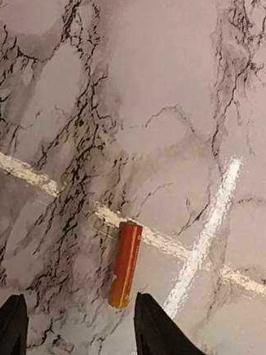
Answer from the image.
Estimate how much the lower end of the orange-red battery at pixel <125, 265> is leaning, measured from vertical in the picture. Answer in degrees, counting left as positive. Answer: 10
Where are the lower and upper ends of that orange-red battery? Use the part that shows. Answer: <117, 308> and <132, 222>
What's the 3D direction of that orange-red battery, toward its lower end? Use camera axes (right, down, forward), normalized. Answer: (-0.13, 0.98, -0.14)
